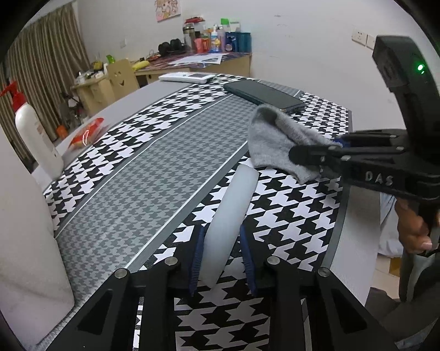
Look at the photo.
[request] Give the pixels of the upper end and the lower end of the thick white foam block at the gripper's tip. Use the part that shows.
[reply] (247, 166) and (204, 285)
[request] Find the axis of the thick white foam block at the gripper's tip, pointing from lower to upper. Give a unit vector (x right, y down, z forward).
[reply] (0.33, -0.73, 0.59)
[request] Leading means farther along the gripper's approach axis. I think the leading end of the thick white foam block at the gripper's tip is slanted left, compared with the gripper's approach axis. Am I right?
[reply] No
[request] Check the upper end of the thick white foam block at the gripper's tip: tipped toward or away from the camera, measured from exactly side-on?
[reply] Away from the camera
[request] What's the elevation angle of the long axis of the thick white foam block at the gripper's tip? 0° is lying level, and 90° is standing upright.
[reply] 1 degree
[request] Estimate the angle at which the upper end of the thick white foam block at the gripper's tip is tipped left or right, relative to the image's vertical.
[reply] 20 degrees right
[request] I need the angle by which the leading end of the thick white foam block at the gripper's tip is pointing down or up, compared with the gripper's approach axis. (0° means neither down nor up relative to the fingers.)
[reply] 39 degrees up
